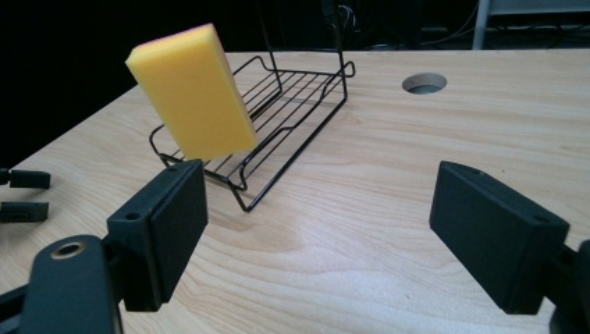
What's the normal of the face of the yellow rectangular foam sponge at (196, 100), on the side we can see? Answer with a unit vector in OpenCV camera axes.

(0.07, 0.64, -0.77)

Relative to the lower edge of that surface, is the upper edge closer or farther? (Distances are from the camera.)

Closer

